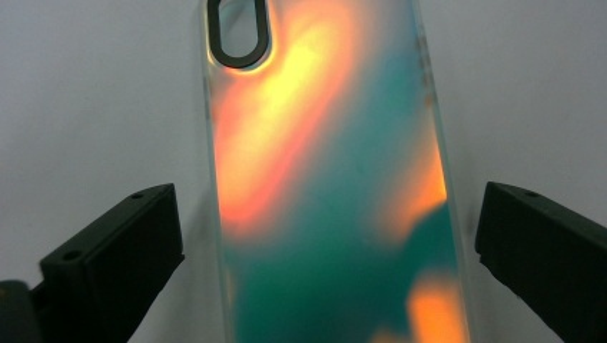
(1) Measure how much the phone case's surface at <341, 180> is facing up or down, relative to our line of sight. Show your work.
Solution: Normal (right, down, forward): (-0.03, -0.12, -0.99)
Result: 5 degrees up
